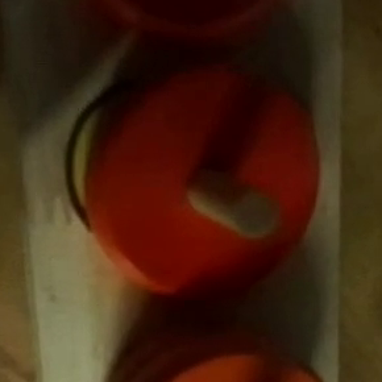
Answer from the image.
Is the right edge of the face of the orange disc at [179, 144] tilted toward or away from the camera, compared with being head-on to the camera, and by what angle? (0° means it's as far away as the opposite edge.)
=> Away by 17°.
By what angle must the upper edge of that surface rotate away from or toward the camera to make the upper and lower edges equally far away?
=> Turn it away from the camera by 5°.
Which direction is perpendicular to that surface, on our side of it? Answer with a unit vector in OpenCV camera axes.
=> (0.31, 0.14, -0.94)
